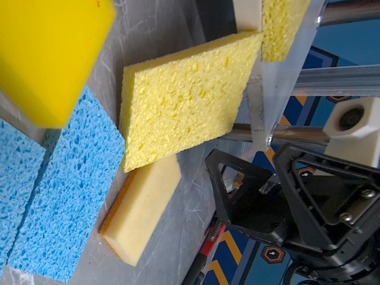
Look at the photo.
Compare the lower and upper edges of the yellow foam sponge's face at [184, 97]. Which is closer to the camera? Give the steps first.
Normal (right, down, forward): x=0.71, y=0.42, z=-0.56
Result: Upper.
